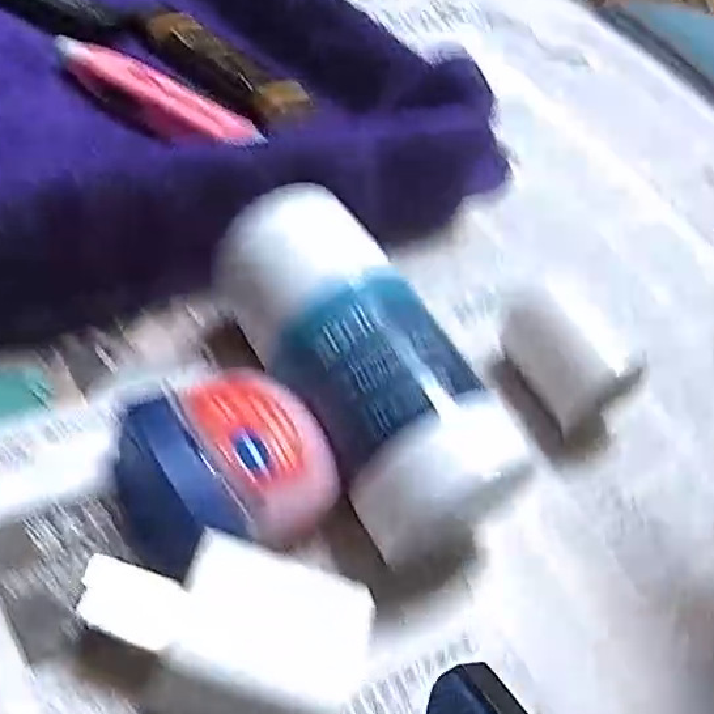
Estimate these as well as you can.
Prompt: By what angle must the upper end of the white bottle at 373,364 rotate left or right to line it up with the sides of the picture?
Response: Turn it right by 34 degrees

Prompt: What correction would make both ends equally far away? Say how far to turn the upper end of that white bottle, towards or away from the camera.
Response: Turn it towards the camera by 26 degrees

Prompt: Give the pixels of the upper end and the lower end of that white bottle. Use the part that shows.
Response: 257,201 and 479,533

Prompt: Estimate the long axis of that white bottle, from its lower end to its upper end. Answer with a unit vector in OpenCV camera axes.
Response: x=-0.51, y=-0.75, z=0.42

